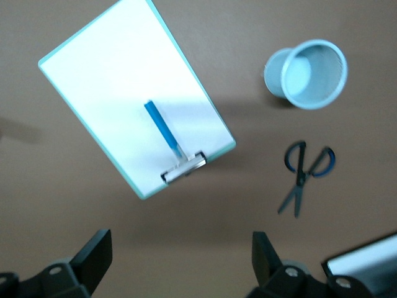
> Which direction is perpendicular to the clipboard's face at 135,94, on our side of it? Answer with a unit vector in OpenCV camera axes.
[0.00, 0.29, -0.96]
